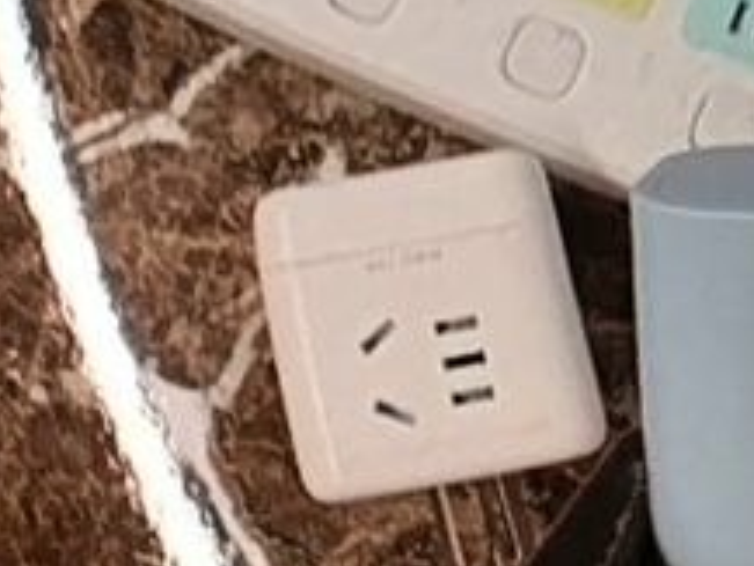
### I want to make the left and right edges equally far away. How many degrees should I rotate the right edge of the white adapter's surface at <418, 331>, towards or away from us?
Turn it away from us by 9°

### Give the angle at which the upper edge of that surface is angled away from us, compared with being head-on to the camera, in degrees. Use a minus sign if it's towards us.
2

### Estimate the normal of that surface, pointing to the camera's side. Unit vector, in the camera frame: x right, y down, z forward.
[-0.18, -0.08, -0.98]

